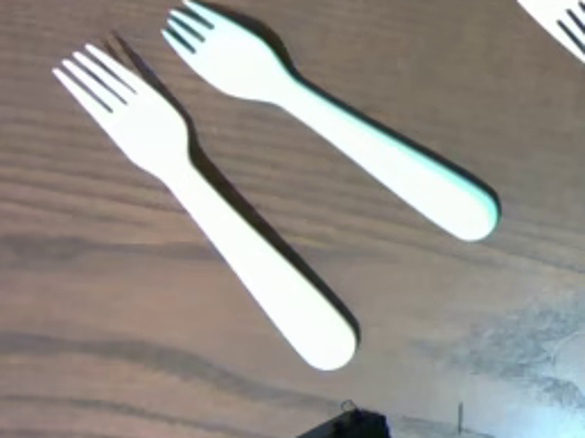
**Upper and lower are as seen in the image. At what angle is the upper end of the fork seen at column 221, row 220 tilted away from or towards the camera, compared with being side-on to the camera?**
away by 18 degrees

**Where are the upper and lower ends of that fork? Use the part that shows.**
column 77, row 50 and column 343, row 365

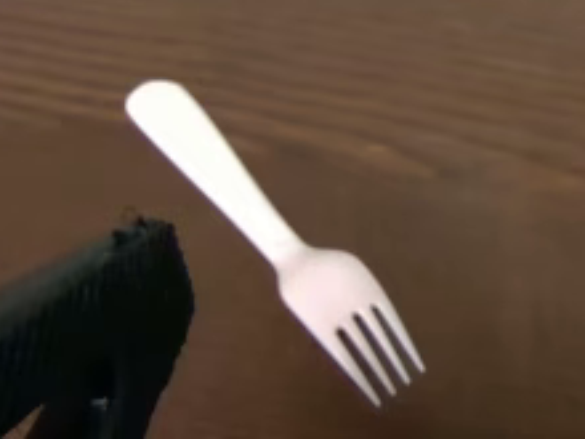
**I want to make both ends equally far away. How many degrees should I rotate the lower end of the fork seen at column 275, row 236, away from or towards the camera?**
turn it away from the camera by 38 degrees

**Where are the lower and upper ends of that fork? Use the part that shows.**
column 412, row 383 and column 139, row 88

